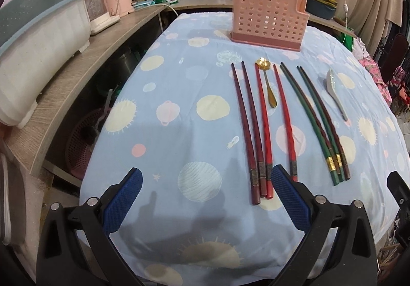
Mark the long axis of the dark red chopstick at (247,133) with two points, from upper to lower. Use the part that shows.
(231,63) and (256,204)
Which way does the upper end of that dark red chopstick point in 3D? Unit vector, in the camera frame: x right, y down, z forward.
x=-0.01, y=-0.88, z=0.47
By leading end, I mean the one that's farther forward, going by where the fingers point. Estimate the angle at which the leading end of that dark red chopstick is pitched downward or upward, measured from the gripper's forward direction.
39° up
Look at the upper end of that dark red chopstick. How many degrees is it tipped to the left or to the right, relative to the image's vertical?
10° left
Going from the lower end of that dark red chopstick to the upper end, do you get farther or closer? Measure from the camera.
farther
